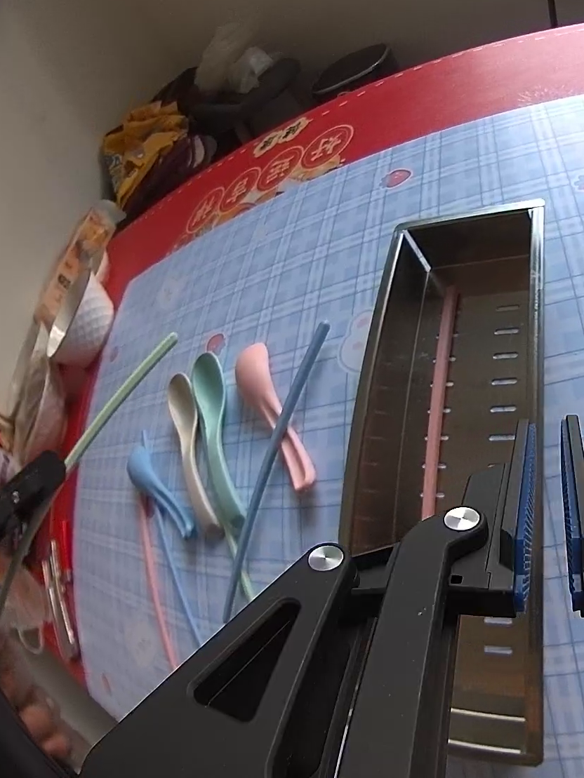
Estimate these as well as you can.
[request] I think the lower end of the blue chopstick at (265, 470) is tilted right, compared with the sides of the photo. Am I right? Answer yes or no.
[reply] No.
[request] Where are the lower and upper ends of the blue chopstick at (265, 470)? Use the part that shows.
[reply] (225, 623) and (326, 321)
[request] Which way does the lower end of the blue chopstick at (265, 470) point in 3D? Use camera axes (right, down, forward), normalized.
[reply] (-0.42, 0.91, -0.03)
